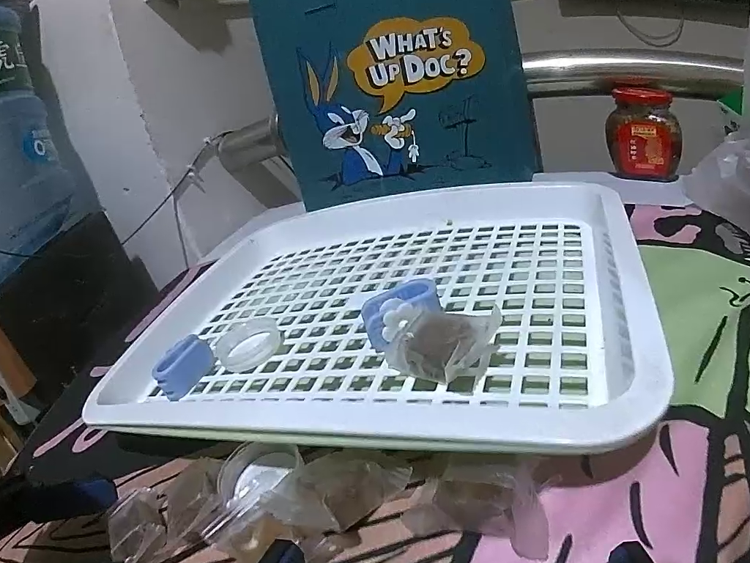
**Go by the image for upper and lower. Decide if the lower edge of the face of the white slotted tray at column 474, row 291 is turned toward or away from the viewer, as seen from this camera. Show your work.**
Normal (right, down, forward): (-0.28, -0.87, -0.41)
Result: Toward

